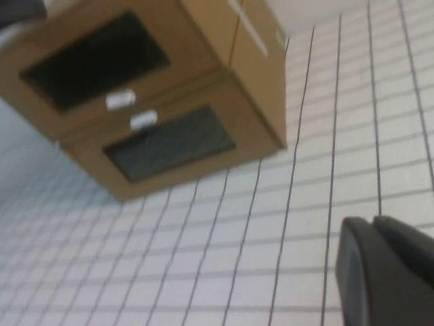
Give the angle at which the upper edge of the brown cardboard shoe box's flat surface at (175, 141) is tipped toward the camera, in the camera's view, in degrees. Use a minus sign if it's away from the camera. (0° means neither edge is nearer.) 43
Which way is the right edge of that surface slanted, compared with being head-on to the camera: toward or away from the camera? Toward the camera.
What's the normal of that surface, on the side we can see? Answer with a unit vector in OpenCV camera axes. x=-0.13, y=0.70, z=-0.70
